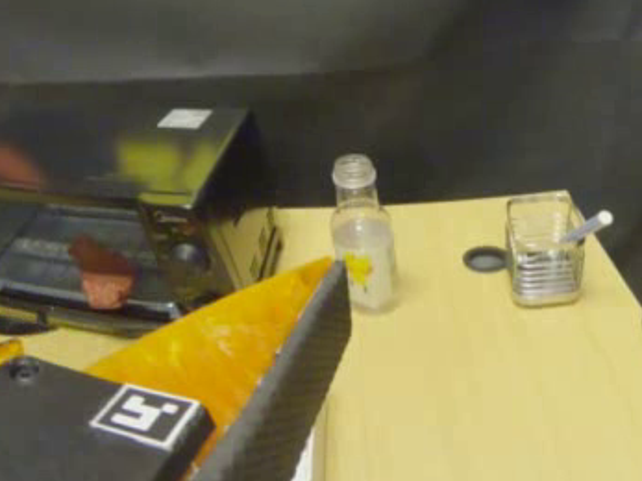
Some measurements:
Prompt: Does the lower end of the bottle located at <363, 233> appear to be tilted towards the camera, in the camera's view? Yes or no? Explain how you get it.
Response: Ends: lower <378, 311>; upper <349, 154>
Axis, upper to lower (right, down, forward): [0.15, 0.92, 0.36]
Result: no

